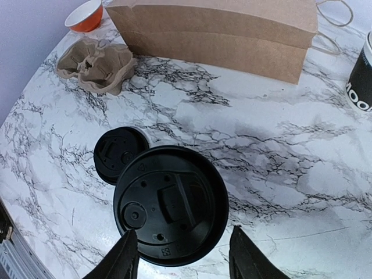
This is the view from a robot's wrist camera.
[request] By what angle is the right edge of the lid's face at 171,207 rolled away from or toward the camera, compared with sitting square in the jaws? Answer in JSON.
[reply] {"direction": "toward", "degrees": 12}
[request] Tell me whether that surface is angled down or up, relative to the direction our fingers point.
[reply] Up.
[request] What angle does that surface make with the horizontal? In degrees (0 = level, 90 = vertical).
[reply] 13 deg.
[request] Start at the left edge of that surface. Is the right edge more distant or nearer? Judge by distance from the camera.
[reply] Nearer.
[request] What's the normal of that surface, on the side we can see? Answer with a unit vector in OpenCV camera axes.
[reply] [-0.19, -0.15, -0.97]
